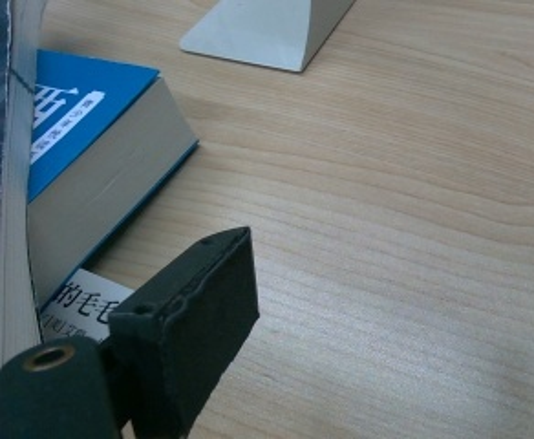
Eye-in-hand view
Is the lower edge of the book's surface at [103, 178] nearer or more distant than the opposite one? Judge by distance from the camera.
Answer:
More distant.
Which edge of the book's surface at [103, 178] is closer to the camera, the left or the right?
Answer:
Left.
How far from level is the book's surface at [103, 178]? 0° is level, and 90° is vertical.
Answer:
86°.
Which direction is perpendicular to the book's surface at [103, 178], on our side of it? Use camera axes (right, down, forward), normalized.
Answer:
(0.86, 0.30, -0.42)
